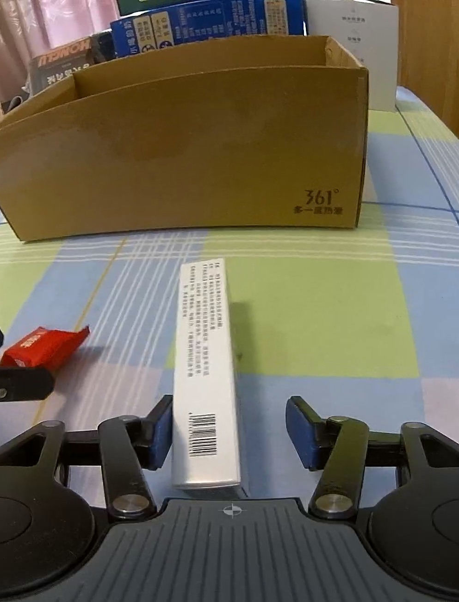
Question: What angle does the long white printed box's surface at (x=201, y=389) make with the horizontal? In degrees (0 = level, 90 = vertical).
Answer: 5°

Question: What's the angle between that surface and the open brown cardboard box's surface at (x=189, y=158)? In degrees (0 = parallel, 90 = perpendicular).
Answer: 86°

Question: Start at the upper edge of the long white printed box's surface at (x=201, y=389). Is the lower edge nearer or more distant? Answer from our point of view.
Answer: Nearer

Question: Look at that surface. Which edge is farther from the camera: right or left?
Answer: Left

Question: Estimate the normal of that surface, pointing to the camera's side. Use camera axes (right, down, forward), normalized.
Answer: (-0.16, -0.69, -0.70)

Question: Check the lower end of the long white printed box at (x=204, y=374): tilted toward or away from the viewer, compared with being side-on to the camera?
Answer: Toward

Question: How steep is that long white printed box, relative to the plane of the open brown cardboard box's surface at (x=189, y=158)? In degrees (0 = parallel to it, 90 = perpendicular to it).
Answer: 78°

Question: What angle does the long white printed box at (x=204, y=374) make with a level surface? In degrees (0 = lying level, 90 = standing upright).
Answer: 4°

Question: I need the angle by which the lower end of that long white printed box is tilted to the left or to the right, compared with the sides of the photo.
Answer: 0°

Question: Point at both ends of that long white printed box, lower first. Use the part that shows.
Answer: (x=206, y=489) and (x=204, y=258)

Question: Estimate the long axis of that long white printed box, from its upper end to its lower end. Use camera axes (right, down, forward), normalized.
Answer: (0.05, 0.71, -0.71)

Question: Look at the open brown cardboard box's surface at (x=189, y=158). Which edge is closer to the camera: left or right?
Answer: Right

